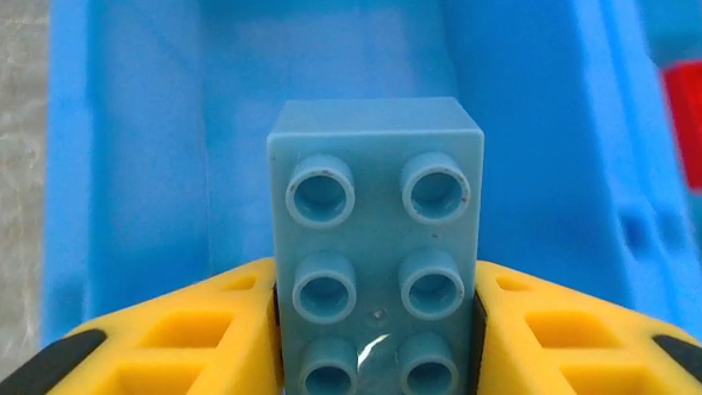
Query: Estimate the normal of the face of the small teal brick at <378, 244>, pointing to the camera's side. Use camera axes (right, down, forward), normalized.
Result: x=0.01, y=0.37, z=-0.93
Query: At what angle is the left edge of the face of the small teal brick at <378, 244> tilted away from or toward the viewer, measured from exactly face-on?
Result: 4° toward the viewer
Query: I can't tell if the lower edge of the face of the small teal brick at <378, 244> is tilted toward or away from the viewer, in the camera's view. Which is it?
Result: away from the viewer
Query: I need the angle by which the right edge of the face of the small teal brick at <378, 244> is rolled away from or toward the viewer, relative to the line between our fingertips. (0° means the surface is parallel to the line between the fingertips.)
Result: 4° away from the viewer
